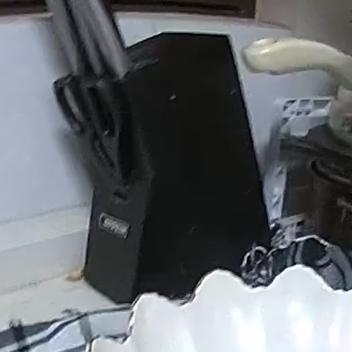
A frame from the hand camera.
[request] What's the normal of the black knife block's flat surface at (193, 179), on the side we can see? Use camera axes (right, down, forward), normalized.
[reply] x=0.58, y=0.22, z=-0.78
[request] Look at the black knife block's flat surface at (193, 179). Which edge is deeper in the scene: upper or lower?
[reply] Lower
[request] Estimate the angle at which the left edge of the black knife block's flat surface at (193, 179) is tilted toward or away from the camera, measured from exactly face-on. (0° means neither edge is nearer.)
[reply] Toward by 38°
